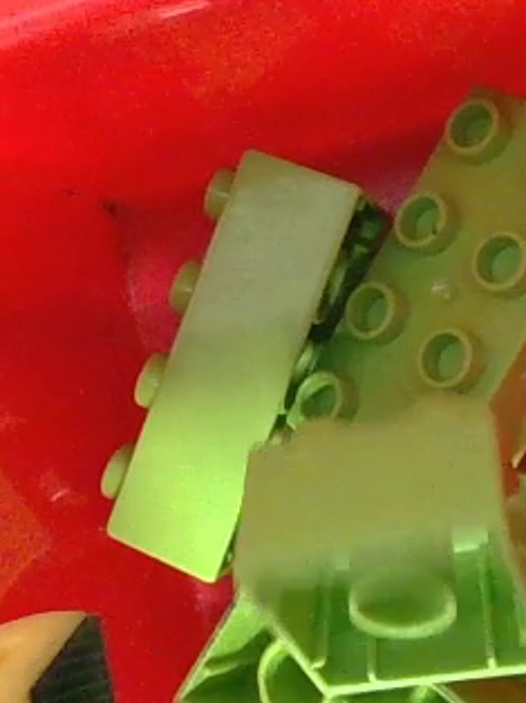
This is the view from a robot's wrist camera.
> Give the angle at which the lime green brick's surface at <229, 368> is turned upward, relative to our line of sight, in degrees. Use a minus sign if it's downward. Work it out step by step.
Normal (right, down, forward): x=-0.28, y=0.03, z=-0.96
Result: -3
